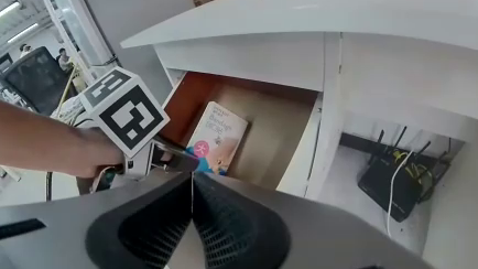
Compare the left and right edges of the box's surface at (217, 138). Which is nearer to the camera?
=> the left edge
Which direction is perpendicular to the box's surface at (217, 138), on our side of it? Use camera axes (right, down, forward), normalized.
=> (0.49, 0.10, -0.86)
